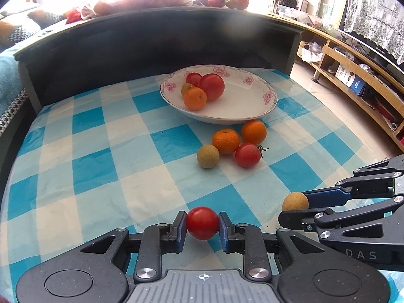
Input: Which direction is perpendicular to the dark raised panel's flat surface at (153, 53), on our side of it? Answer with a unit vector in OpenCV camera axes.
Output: x=0.35, y=0.72, z=-0.60
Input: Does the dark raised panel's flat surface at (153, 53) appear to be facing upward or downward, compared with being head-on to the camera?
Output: downward
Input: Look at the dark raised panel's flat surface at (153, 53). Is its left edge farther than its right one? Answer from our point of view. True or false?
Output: false
